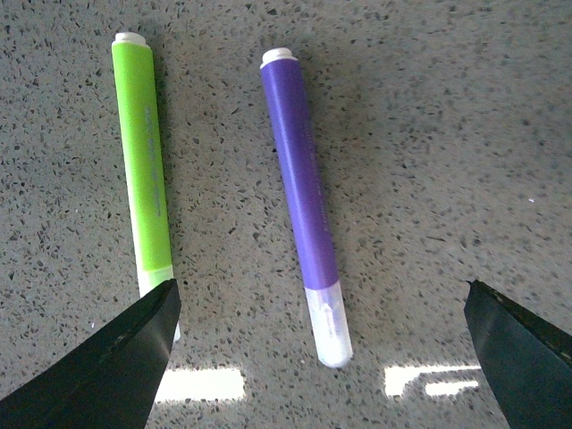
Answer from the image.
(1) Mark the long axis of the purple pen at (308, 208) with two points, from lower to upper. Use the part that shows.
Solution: (339, 366) and (276, 48)
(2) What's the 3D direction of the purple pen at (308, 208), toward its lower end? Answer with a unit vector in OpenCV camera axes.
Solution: (0.20, 0.98, 0.08)
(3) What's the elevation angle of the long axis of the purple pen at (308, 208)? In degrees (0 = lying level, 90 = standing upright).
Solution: 0 deg
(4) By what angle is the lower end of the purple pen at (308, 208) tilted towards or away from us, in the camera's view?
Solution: 6 deg away from us
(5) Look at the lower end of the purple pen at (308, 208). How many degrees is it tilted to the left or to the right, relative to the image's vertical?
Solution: 11 deg to the right
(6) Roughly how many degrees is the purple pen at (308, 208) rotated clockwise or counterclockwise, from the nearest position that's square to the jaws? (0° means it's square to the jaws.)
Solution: 14 deg counterclockwise
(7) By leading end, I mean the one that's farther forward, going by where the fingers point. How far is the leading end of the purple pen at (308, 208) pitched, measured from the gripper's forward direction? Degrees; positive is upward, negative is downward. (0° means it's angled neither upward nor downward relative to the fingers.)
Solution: 66
